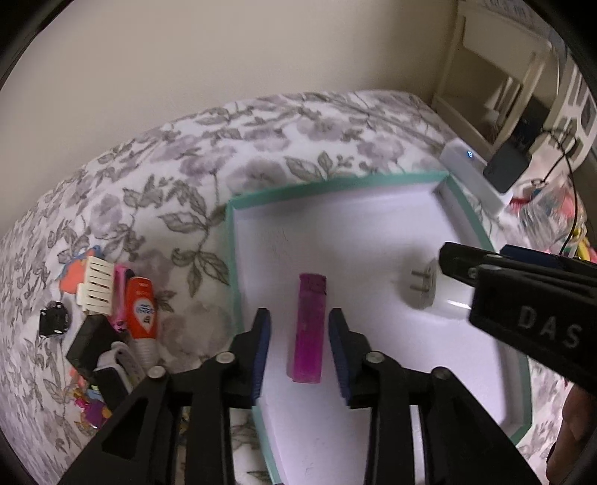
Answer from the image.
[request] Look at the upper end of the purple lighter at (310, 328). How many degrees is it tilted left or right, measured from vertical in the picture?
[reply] Right by 3 degrees.
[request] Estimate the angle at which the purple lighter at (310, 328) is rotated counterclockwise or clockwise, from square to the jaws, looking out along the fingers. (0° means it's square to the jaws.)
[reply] Clockwise by 5 degrees.
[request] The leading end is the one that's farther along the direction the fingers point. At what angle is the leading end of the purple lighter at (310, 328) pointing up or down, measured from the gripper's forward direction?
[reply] Up by 51 degrees.
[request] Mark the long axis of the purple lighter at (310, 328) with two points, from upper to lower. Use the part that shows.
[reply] (313, 273) and (307, 383)
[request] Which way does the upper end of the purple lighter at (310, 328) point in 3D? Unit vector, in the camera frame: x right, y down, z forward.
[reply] (0.07, -0.88, 0.46)
